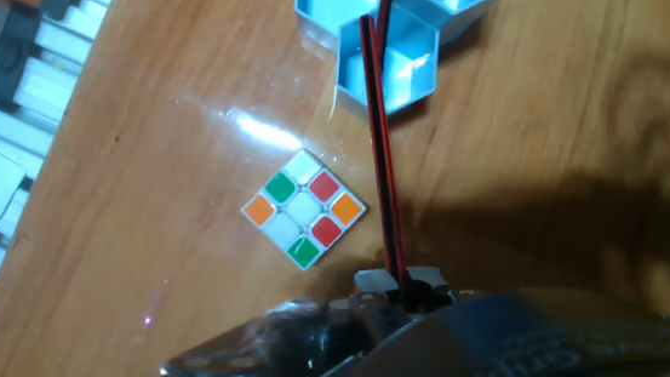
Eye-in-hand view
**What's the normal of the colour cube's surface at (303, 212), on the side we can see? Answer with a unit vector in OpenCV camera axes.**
[0.02, 0.04, -1.00]

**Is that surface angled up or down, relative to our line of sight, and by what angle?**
5 degrees down

